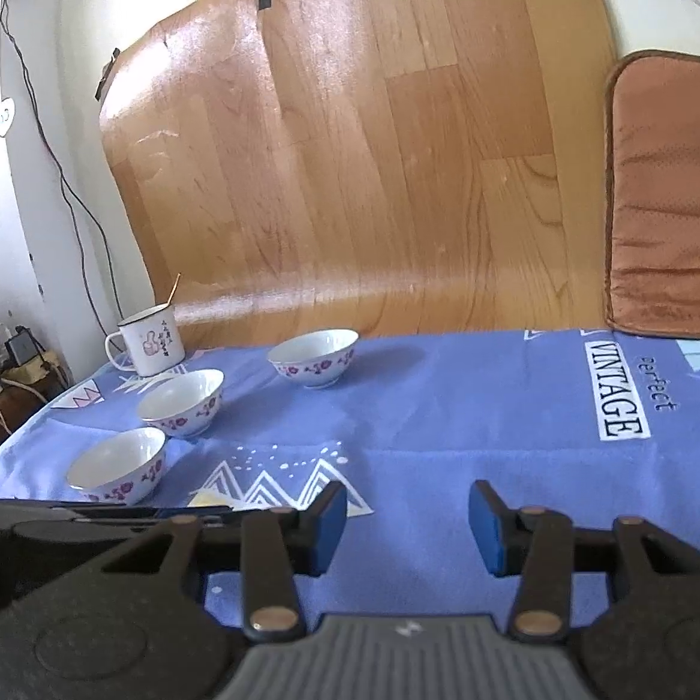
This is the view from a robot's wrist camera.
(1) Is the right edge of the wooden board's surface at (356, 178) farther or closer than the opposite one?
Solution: closer
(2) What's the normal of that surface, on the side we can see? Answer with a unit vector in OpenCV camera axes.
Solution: x=-0.39, y=0.44, z=-0.81
